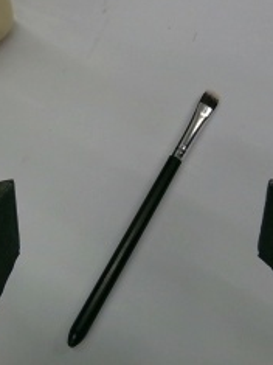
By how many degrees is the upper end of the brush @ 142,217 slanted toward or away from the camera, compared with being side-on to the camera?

22° away

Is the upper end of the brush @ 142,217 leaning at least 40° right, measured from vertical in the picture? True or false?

false

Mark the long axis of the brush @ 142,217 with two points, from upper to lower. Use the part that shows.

212,94 and 70,346

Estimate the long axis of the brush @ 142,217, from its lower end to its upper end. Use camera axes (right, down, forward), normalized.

(0.47, -0.79, 0.39)

